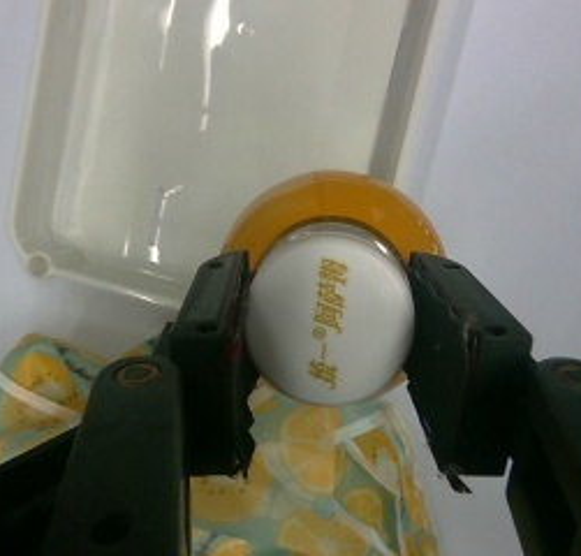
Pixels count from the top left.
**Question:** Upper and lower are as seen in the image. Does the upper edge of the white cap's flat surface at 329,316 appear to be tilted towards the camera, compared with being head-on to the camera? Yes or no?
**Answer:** Yes.

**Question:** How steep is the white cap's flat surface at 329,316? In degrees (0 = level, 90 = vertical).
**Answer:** 4 degrees.

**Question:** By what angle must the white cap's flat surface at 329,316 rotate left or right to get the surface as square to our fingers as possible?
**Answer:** Turn it right by 6 degrees.

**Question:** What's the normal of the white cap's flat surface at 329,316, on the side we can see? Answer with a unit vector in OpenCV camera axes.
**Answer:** [-0.09, 0.18, -0.98]

